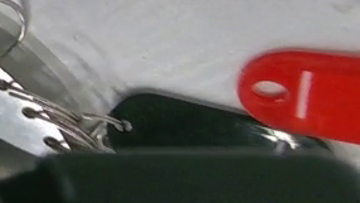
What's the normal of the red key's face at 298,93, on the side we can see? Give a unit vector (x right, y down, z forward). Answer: (-0.15, 0.61, -0.78)
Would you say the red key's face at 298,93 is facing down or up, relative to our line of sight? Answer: down
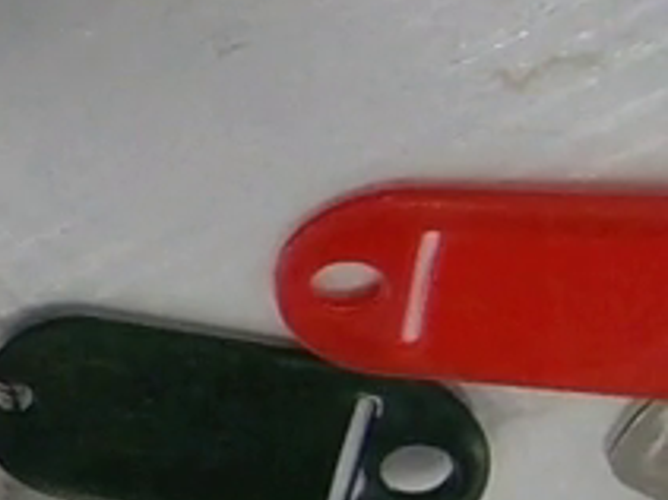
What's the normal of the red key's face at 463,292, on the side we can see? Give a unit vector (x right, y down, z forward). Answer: (0.04, 0.54, -0.84)
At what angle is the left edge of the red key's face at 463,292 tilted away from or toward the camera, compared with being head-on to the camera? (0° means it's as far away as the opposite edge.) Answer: toward the camera by 6°
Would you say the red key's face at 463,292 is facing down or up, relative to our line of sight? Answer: down
